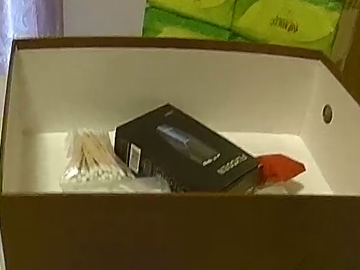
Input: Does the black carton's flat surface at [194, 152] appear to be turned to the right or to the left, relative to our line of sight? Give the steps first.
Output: Normal (right, down, forward): x=0.14, y=-0.82, z=-0.56
Result: to the right
